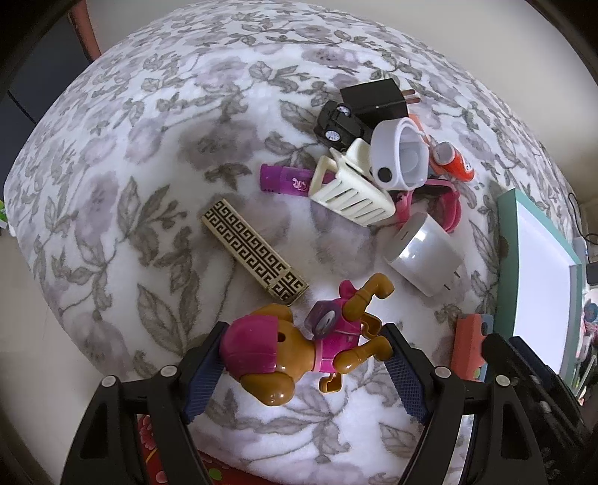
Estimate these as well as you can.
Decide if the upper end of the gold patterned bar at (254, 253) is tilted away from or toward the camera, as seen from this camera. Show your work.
Ends: upper (211, 206); lower (298, 299)
Axis, lower to upper (right, down, forward): [-0.70, -0.70, 0.14]
Result: away
